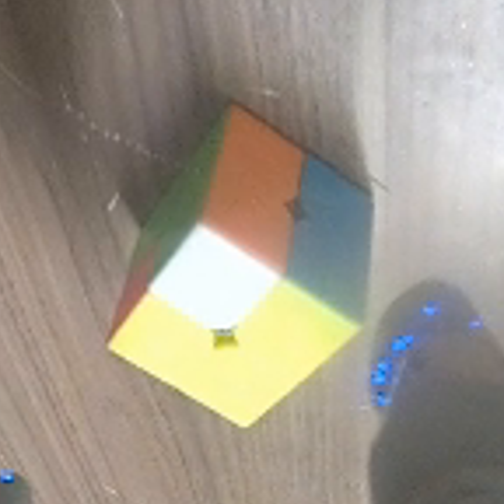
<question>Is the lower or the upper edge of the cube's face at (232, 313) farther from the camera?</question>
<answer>The lower edge.</answer>
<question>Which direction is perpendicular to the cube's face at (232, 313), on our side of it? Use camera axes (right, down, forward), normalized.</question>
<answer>[-0.10, 0.61, -0.79]</answer>
